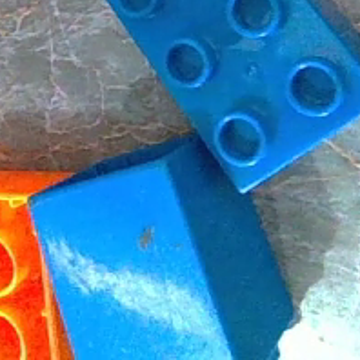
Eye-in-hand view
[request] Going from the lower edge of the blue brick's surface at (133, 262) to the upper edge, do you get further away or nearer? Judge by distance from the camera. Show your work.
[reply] Normal (right, down, forward): x=-0.37, y=0.25, z=-0.89
Result: nearer
